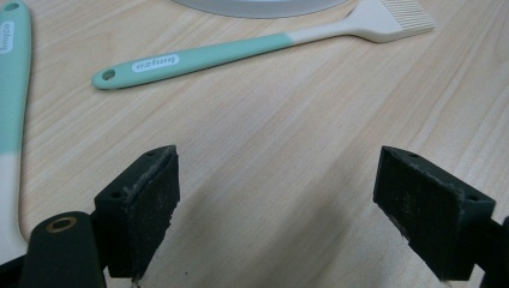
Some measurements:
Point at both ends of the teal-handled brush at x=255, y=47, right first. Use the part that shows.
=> x=434, y=10 and x=92, y=81
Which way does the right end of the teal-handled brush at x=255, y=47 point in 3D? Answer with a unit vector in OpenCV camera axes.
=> [0.95, -0.26, 0.17]
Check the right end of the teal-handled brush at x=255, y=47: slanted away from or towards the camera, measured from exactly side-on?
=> Away
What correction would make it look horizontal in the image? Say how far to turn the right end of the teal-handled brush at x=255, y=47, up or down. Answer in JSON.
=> {"turn": "down", "degrees": 12}
